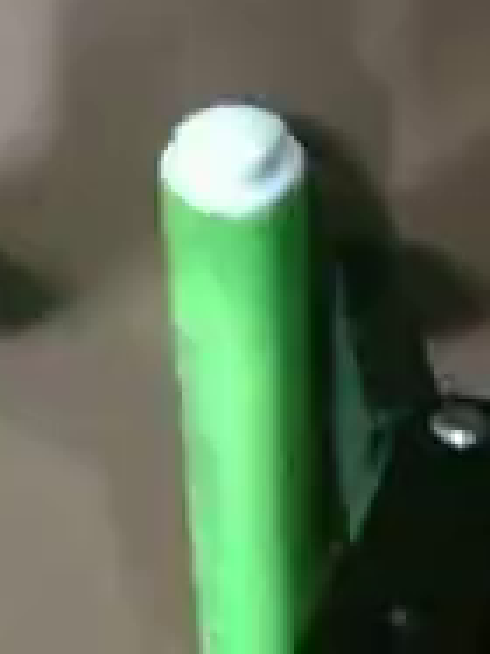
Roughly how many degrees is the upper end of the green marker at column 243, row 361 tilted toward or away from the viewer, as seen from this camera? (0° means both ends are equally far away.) 43° toward
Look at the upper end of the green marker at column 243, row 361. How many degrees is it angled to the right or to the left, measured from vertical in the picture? 4° left
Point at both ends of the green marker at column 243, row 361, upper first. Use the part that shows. column 227, row 106 and column 261, row 653
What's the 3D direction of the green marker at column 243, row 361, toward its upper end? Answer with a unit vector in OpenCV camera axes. (-0.05, -0.76, -0.64)
